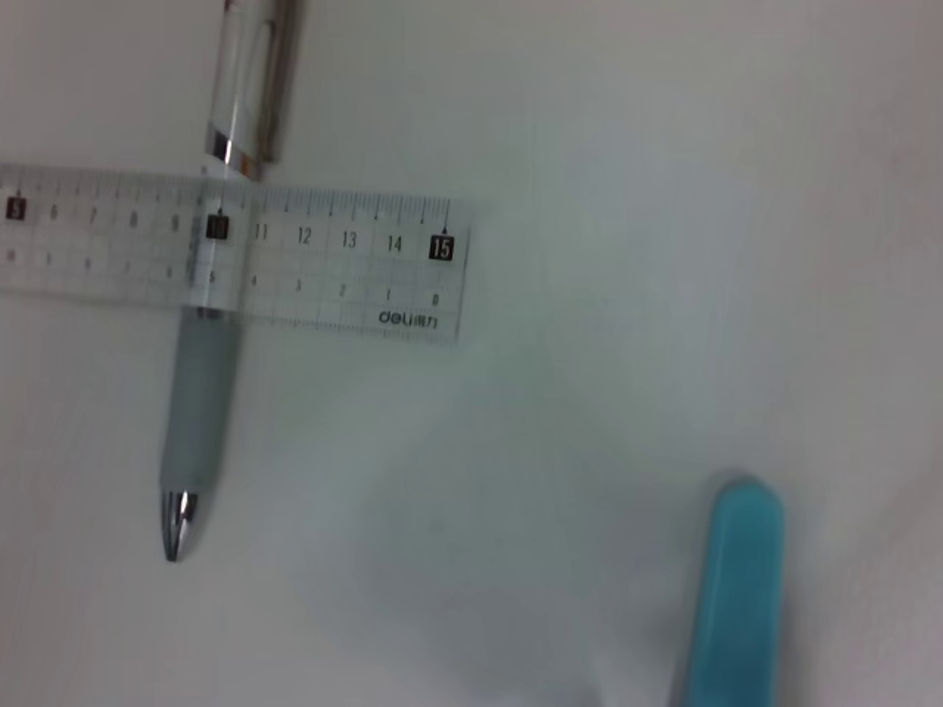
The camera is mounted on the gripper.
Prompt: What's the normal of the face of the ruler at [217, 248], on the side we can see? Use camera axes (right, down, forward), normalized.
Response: x=-0.25, y=-0.04, z=-0.97

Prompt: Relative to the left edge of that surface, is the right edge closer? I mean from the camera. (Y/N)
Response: Y

